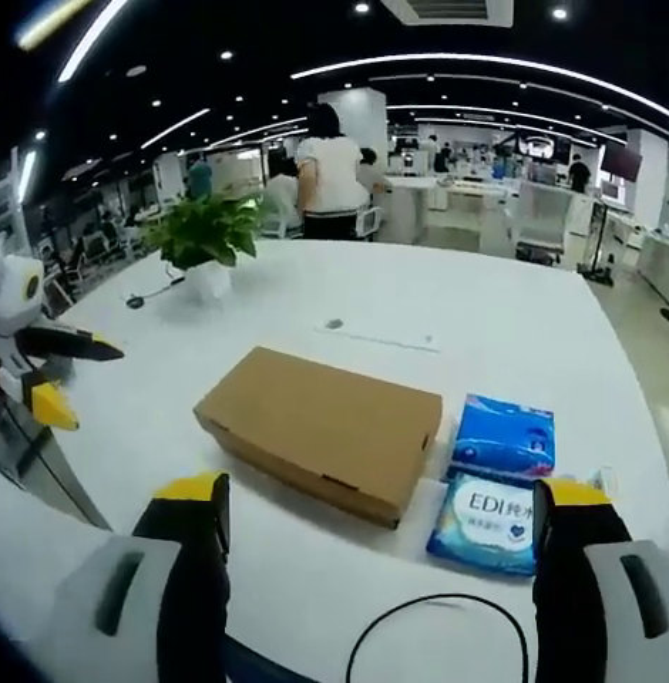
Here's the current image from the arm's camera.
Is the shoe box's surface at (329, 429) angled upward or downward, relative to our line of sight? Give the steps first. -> Normal (right, down, forward): x=-0.13, y=-0.80, z=-0.59
Result: upward
